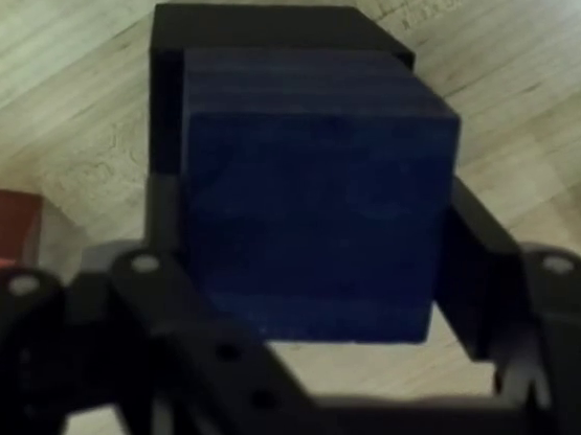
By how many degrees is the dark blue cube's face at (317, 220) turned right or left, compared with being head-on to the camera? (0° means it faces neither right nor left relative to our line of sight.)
right by 8 degrees
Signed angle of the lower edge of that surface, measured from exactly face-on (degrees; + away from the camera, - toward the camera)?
21
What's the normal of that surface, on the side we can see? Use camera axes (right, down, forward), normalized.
x=0.10, y=0.35, z=-0.93
